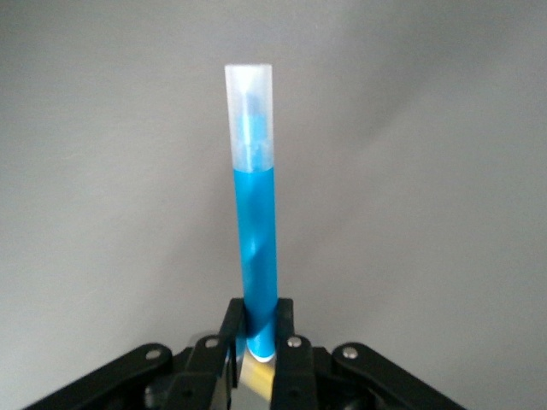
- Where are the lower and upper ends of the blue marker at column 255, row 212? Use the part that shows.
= column 264, row 361 and column 247, row 64
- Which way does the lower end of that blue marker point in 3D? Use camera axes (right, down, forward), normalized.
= x=0.02, y=0.87, z=0.49
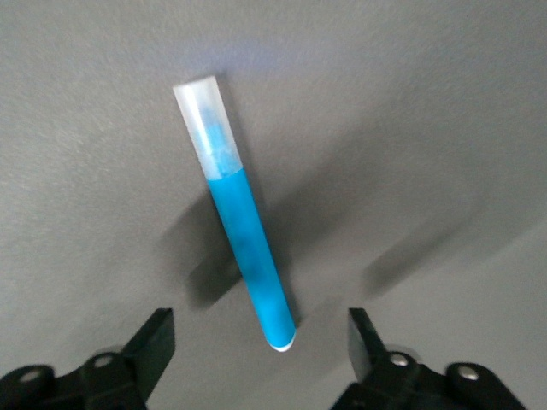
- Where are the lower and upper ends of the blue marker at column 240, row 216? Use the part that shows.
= column 285, row 350 and column 195, row 81
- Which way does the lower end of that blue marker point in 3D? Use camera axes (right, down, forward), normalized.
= x=0.25, y=0.89, z=0.39
